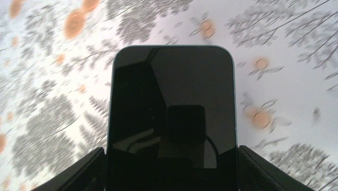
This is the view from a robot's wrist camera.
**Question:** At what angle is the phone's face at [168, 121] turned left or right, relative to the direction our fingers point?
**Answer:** right by 1 degree

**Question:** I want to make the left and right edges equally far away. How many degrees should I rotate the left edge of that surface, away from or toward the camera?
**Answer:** turn it toward the camera by 2 degrees

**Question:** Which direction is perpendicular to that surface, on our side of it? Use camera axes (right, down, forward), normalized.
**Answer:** (-0.03, -0.15, -0.99)

